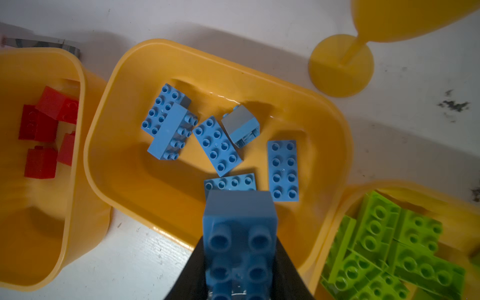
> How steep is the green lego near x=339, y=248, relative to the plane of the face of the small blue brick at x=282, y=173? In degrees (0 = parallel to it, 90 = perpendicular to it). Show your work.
Ends: upper x=350, y=217; lower x=327, y=281
Axis, lower to upper (right, down, forward): [0.37, -0.93, 0.01]
Other normal: [-0.13, -0.06, -0.99]
Result: 0°
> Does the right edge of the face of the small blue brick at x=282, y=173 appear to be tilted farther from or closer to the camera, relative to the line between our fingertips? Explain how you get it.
Normal (right, down, forward): [-0.13, -0.06, -0.99]
Line between the fingertips: [1.00, 0.00, 0.01]
Result: Closer
